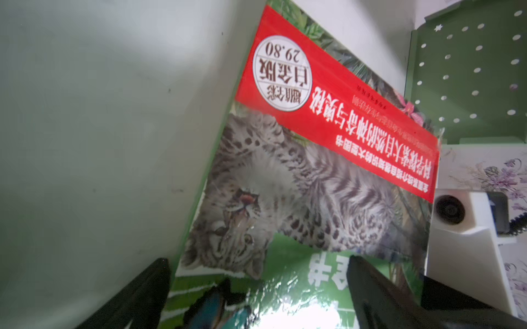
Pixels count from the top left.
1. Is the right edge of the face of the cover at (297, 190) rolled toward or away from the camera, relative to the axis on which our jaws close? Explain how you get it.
Normal (right, down, forward): [0.42, -0.01, -0.91]
Line between the fingertips: [1.00, 0.00, 0.01]
Result: away from the camera
